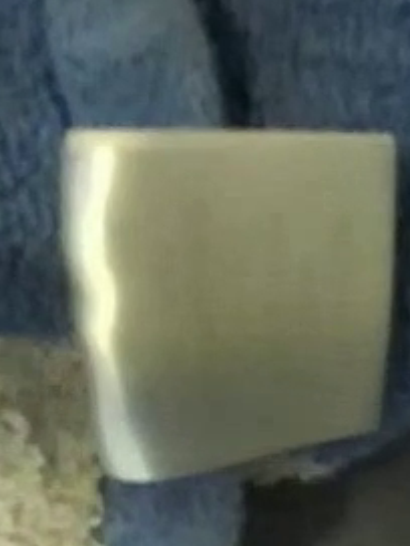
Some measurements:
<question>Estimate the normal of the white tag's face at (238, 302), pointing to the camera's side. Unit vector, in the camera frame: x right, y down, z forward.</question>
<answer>x=0.29, y=0.25, z=-0.92</answer>
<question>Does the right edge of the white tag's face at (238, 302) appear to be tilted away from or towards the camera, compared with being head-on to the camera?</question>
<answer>Away.</answer>
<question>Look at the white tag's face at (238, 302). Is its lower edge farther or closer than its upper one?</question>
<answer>Farther.</answer>
